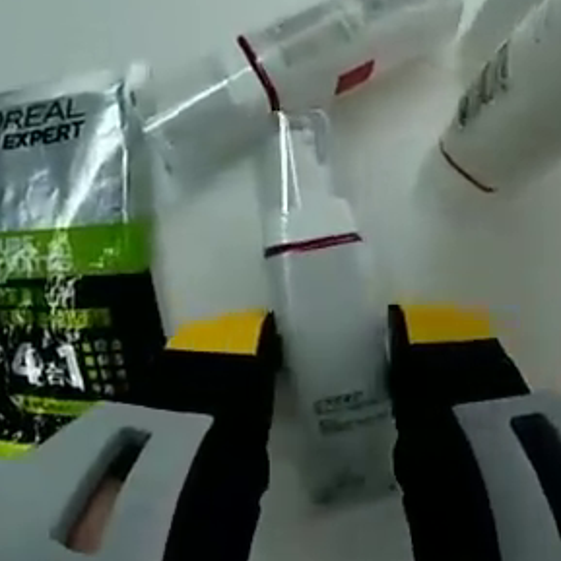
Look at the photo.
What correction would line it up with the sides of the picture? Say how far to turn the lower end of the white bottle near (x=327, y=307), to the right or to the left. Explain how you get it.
Ends: lower (x=365, y=496); upper (x=291, y=111)
Result: Turn it to the left by 11°.

